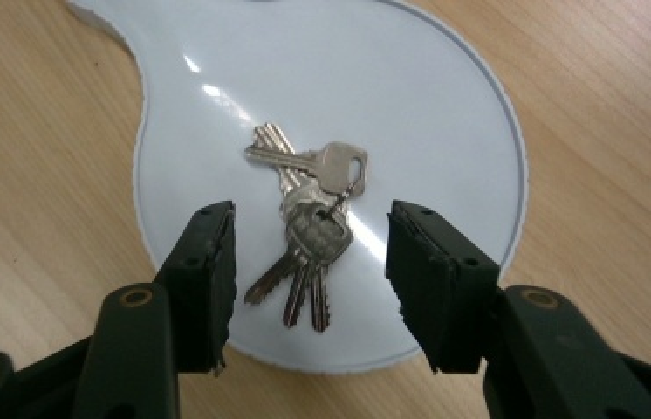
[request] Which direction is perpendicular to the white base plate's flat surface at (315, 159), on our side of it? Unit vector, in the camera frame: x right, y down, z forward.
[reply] (0.10, -0.15, -0.98)
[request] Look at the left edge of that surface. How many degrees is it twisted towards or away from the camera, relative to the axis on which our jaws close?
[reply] away from the camera by 1 degree
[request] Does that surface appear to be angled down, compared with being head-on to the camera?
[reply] no
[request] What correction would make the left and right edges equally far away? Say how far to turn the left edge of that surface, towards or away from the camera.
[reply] turn it away from the camera by 4 degrees
